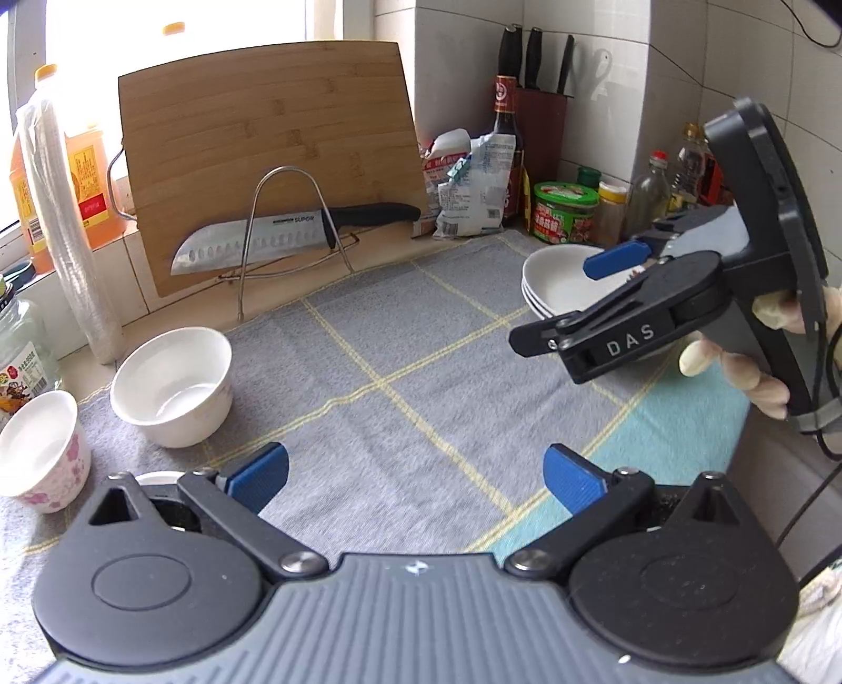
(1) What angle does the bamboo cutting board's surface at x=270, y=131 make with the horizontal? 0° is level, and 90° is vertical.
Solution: 71 deg
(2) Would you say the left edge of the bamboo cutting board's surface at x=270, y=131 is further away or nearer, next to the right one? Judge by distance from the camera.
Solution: nearer
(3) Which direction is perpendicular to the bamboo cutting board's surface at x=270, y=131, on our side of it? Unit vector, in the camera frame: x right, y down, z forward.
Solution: x=0.60, y=0.21, z=-0.77
